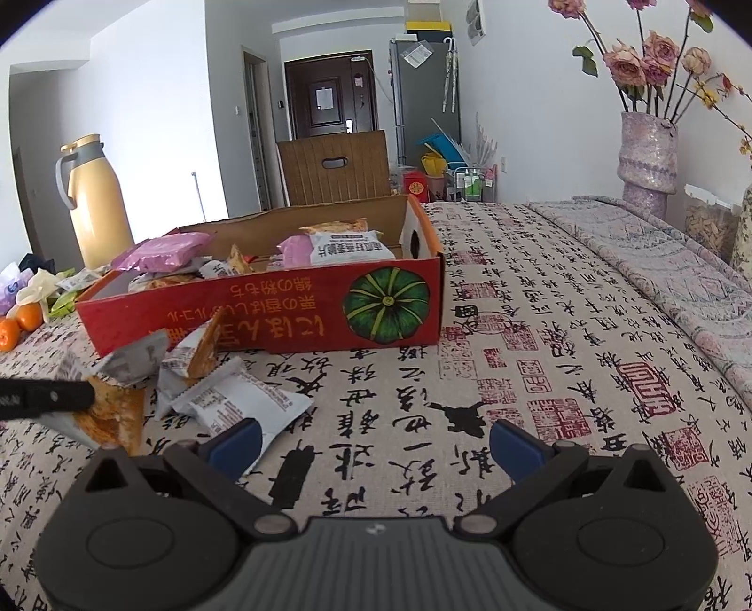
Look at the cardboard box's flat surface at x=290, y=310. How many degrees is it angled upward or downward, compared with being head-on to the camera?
Downward by 33 degrees.
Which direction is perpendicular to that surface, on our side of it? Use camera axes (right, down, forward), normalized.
x=0.01, y=0.52, z=-0.85
